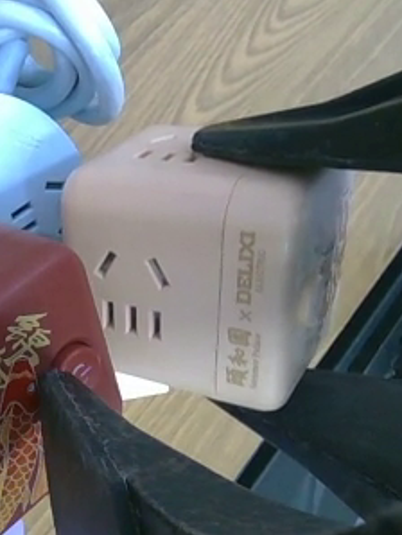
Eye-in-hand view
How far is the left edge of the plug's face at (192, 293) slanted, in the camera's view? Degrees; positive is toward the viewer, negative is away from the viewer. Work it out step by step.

Normal (right, down, forward): [-0.35, 0.37, -0.86]
Result: -23

